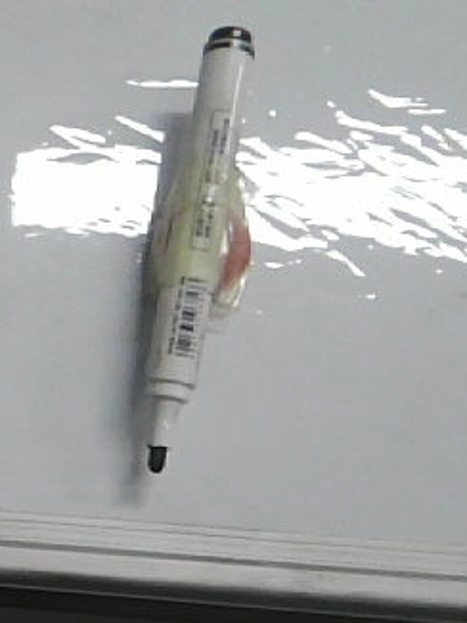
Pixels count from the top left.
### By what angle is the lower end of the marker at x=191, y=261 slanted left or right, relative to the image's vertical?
left by 9 degrees

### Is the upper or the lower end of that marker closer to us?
lower

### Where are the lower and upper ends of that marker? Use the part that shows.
x=156, y=472 and x=230, y=27

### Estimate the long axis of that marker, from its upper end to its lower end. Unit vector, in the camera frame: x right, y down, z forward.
(-0.12, 0.95, -0.27)

